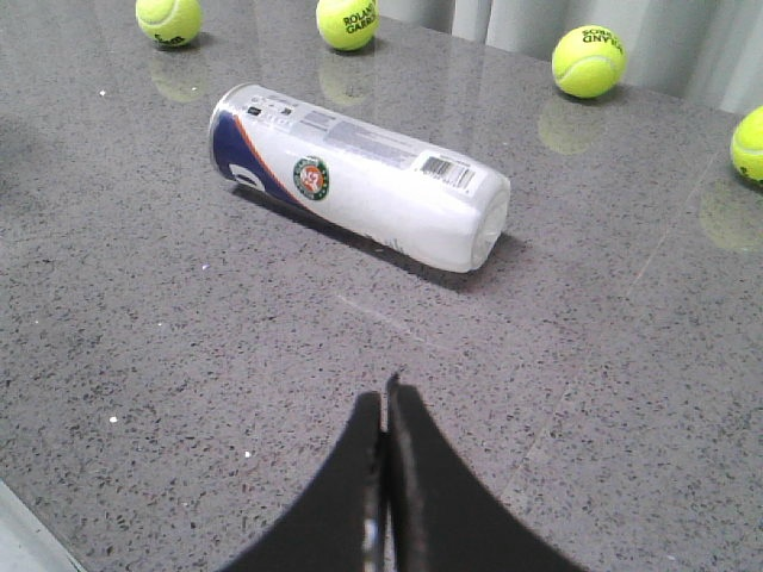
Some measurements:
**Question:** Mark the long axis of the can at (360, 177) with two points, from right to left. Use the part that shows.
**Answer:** (500, 235) and (212, 116)

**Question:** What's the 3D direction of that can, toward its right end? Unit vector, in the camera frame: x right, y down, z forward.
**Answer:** x=0.84, y=0.41, z=-0.36

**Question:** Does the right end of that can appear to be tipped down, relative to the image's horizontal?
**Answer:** yes

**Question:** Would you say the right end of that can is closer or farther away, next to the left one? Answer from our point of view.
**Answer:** closer

